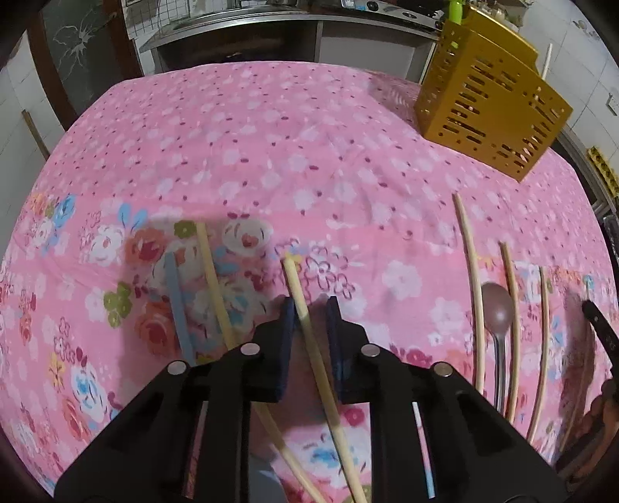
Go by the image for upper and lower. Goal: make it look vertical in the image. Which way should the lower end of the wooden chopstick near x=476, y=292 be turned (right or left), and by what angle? turn it left by 6 deg
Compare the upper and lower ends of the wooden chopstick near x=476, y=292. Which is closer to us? lower
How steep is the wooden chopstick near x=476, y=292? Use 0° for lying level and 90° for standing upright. 0 deg
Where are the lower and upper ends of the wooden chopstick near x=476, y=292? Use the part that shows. x=478, y=395 and x=456, y=192
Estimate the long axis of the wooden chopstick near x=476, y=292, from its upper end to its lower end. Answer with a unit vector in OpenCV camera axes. (-0.11, 0.89, -0.43)
